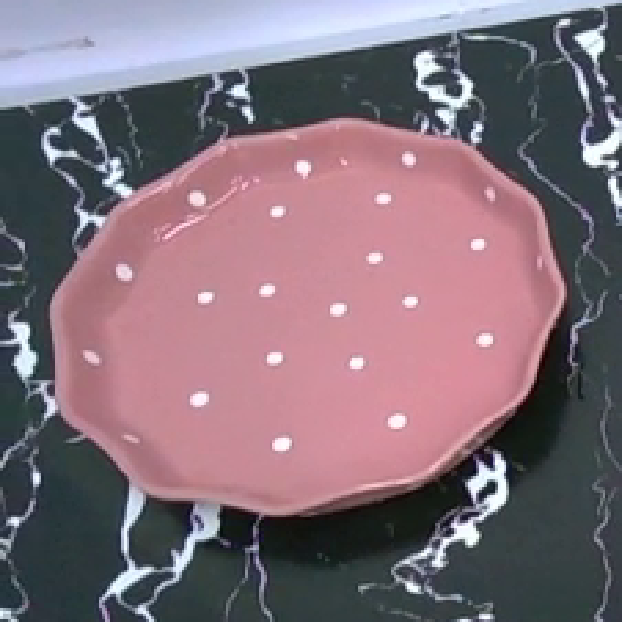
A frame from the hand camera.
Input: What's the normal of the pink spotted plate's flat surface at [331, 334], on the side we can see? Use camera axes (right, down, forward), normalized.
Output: (-0.32, -0.59, -0.74)
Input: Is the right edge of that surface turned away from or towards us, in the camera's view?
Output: towards
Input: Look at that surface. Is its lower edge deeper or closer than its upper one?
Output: closer
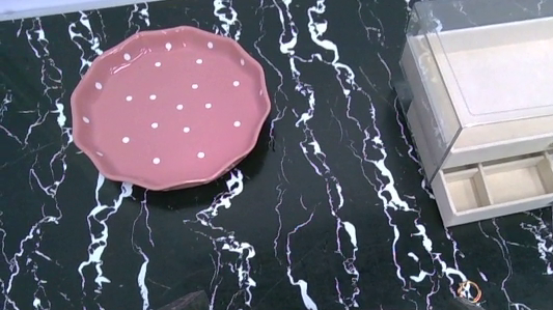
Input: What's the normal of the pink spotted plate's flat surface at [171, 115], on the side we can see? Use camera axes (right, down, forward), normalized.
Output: (-0.08, -0.52, -0.85)
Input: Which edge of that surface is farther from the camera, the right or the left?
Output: left
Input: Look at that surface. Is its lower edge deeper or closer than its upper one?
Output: closer
